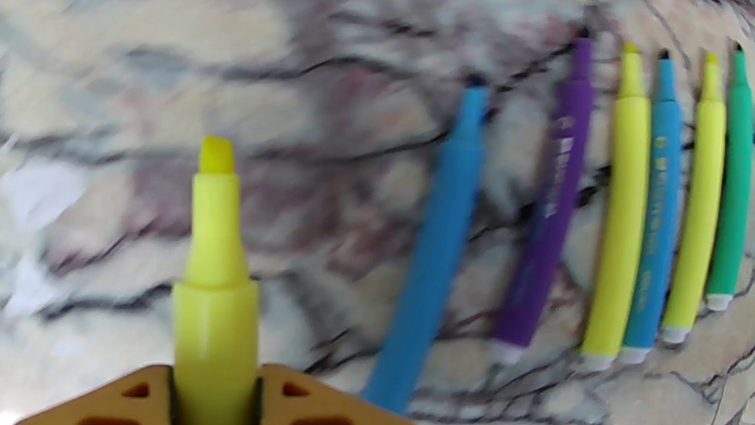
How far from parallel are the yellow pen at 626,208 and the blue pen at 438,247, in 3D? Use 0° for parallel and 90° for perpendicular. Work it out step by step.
Ends: lower 594,370; upper 628,43
Axis, upper to lower (right, down, forward): (-0.20, 0.97, -0.12)
Other ends: upper 475,77; lower 382,408
Other axis, lower to upper: (0.26, -0.96, 0.13)
Result: 4 degrees.
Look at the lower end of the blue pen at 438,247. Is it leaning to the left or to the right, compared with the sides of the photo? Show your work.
Ends: lower 382,408; upper 475,77
Result: Left.
